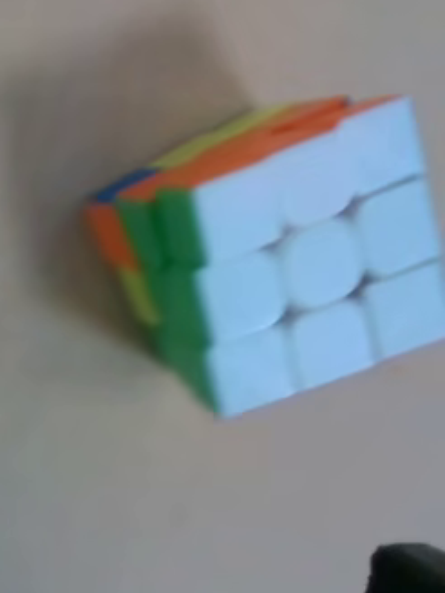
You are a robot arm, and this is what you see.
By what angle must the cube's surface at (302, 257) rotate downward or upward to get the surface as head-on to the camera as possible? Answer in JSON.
{"turn": "up", "degrees": 7}
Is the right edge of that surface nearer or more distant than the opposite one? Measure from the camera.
More distant
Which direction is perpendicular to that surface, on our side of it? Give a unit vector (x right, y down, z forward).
[0.41, 0.13, -0.90]
